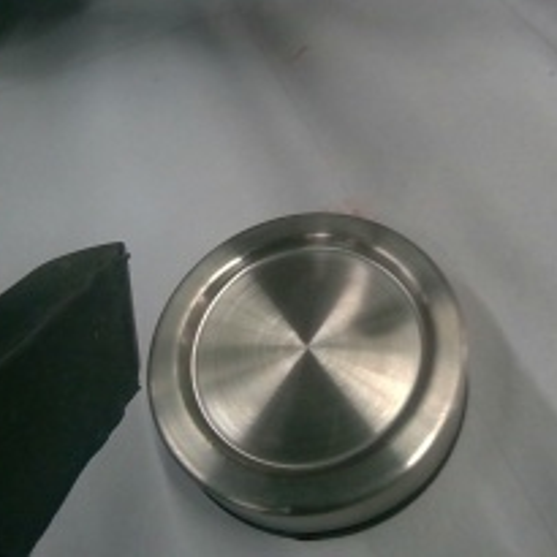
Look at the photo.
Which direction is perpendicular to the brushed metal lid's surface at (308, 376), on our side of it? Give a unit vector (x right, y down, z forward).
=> [-0.21, -0.48, -0.85]
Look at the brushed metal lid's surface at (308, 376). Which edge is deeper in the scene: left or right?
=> The left edge.
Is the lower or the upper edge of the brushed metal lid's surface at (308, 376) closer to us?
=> The lower edge.
